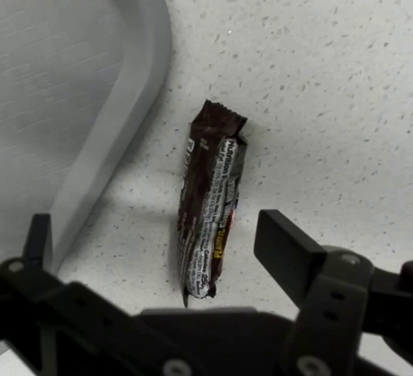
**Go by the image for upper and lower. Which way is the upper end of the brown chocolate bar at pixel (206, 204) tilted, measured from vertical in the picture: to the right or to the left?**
Right.

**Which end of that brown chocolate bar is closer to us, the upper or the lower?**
Upper.

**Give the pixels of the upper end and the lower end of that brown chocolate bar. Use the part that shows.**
(221, 101) and (192, 307)

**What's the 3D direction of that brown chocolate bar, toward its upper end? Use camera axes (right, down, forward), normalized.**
x=0.12, y=-0.88, z=-0.45

